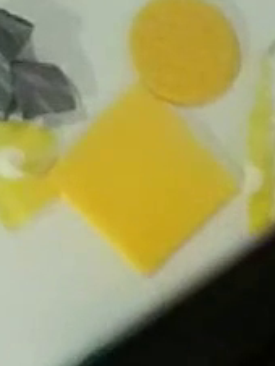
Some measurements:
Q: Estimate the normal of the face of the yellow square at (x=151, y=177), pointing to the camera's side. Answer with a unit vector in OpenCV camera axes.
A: (-0.25, 0.11, -0.96)
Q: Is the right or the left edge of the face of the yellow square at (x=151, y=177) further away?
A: Left
